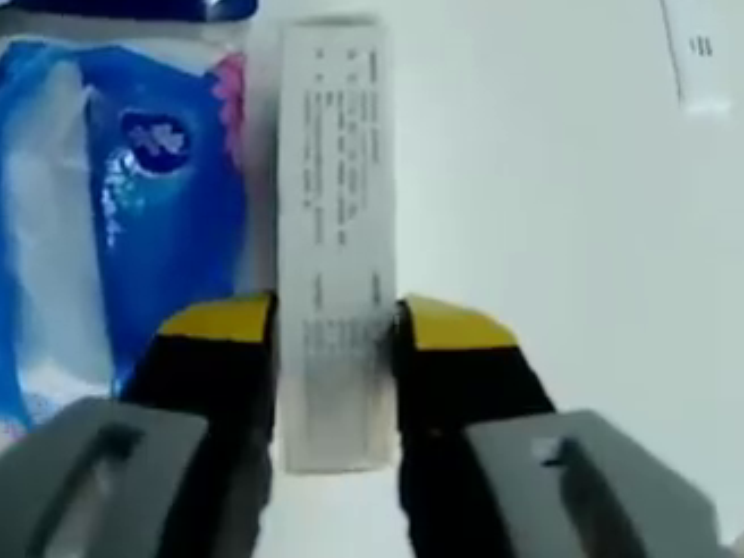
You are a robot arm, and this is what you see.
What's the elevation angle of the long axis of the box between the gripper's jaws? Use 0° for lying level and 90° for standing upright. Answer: 6°.
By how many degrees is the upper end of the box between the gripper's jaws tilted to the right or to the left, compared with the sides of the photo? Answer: 0°.
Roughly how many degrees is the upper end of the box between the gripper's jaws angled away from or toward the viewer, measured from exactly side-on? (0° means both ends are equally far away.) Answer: 0°.
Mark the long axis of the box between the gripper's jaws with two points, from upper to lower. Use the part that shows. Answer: (337, 19) and (336, 472)
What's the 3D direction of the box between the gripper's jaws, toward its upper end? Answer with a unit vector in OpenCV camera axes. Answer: (-0.01, -1.00, -0.06)
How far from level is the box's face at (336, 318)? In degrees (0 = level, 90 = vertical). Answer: 14°.
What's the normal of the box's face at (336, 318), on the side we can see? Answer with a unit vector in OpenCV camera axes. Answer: (0.09, 0.05, -0.99)
